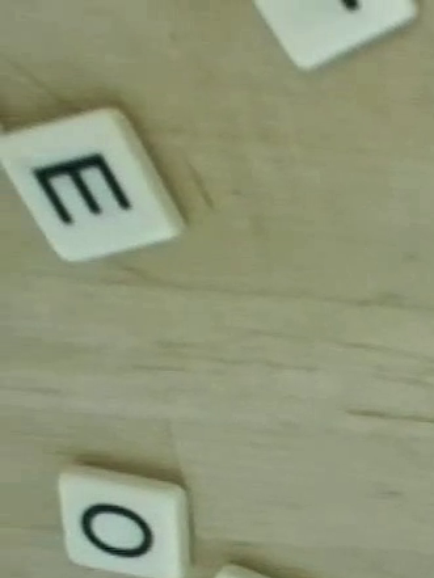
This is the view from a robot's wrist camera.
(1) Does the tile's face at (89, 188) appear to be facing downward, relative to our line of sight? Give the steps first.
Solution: Normal (right, down, forward): (-0.47, 0.31, -0.83)
Result: yes
